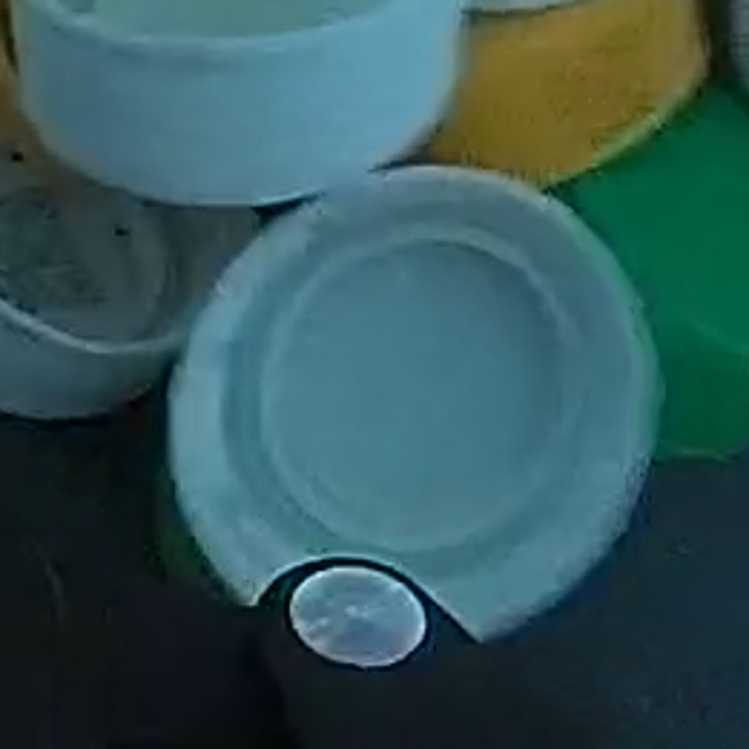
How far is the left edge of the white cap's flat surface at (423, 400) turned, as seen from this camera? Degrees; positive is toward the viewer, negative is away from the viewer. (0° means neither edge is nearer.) -1
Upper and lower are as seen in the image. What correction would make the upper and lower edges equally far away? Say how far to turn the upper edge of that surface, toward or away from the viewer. turn it 8 degrees away from the viewer
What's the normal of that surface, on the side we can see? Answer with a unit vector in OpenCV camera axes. [-0.04, 0.12, -0.99]
